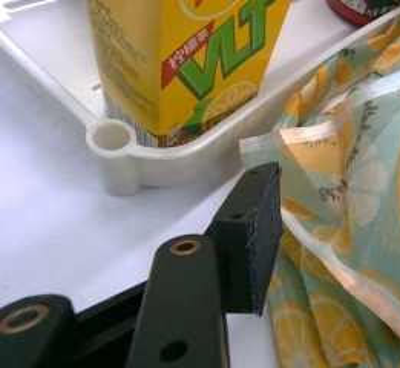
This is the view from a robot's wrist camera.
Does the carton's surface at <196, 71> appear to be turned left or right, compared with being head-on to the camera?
right
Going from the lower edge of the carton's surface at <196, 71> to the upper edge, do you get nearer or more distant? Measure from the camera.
nearer
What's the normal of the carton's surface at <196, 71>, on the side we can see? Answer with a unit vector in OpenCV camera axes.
x=0.64, y=0.70, z=-0.32
